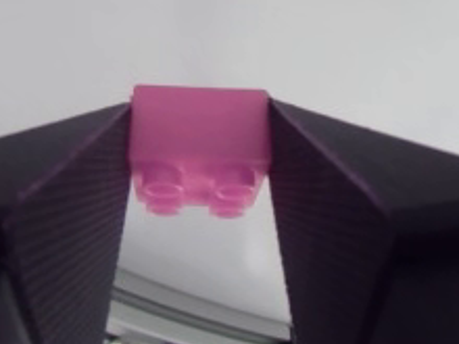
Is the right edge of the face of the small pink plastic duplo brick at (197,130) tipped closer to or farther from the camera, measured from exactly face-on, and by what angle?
1 degree farther
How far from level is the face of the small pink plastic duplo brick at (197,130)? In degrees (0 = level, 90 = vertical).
53 degrees
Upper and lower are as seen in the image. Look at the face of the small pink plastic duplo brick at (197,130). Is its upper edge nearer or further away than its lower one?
further away
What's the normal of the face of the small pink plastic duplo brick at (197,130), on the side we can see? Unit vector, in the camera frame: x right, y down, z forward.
x=0.09, y=-0.21, z=-0.97
